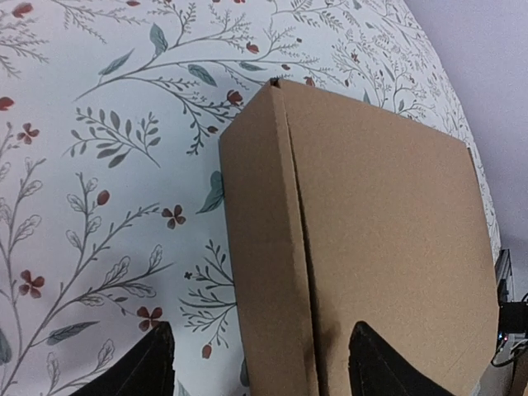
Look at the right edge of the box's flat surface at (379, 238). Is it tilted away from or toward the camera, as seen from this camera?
away
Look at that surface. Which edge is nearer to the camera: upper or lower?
lower
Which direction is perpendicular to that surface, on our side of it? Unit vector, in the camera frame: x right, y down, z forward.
[0.48, -0.22, -0.85]
